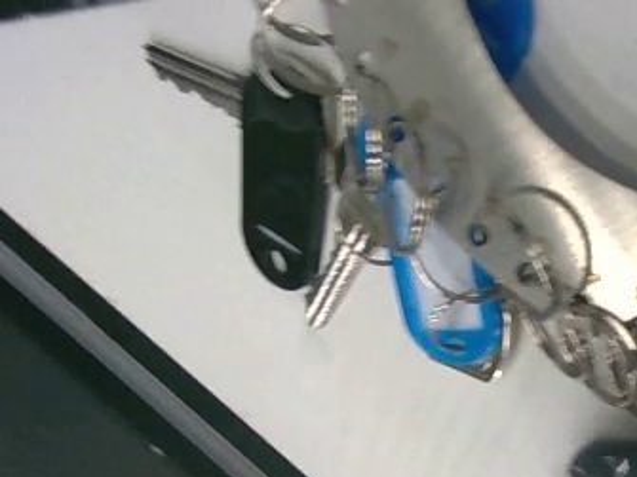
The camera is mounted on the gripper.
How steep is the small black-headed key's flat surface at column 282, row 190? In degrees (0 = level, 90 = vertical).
2°
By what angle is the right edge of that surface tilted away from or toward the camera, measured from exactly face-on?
Toward the camera by 47°
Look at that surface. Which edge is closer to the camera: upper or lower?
The upper edge
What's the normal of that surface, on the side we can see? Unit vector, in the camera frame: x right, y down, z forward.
[-0.69, 0.23, -0.68]
